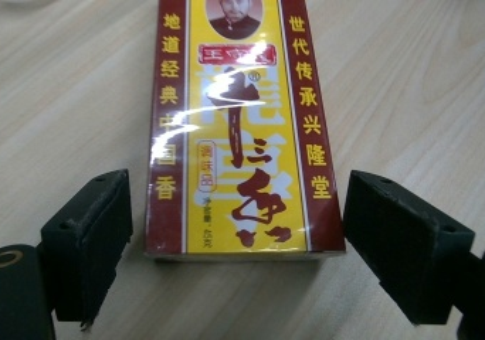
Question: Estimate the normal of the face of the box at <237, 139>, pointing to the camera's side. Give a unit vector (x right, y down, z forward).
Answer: (0.13, -0.32, -0.94)

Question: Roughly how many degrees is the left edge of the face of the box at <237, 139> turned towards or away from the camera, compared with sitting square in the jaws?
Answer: 2° towards the camera

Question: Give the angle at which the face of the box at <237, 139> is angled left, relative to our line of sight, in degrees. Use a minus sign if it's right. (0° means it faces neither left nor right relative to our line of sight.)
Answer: -7

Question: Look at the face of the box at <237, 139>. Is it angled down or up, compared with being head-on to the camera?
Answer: up

